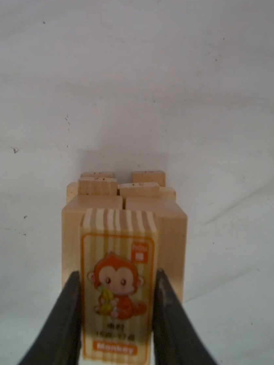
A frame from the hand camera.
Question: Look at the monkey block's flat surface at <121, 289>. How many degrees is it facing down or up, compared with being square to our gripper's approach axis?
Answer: 18 deg up

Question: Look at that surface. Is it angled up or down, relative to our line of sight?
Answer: down

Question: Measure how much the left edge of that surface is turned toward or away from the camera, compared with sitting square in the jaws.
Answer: 4 deg away from the camera

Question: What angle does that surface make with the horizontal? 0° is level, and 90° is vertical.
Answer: 4 deg

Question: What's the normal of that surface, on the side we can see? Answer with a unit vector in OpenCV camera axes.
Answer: x=0.03, y=0.24, z=-0.97

